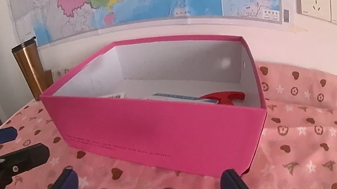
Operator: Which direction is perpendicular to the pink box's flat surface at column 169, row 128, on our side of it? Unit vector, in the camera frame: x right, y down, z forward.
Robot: (-0.28, 0.52, -0.81)
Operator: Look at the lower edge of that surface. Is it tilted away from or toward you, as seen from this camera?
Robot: Away.
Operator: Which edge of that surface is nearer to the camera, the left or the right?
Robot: Right.
